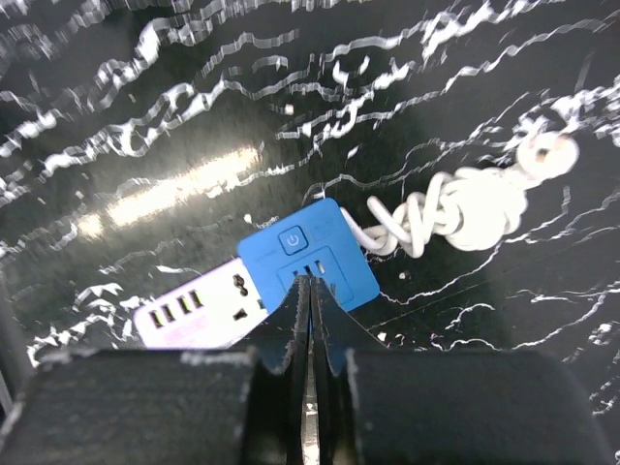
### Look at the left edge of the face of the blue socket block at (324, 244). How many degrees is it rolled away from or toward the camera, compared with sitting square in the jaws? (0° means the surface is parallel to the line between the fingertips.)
2 degrees away.

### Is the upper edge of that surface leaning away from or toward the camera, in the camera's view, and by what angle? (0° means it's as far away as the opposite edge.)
3 degrees away.

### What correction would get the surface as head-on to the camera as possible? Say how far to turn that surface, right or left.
Turn it 1 degree right.

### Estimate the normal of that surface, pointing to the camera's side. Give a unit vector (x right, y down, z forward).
x=-0.05, y=-0.09, z=-1.00

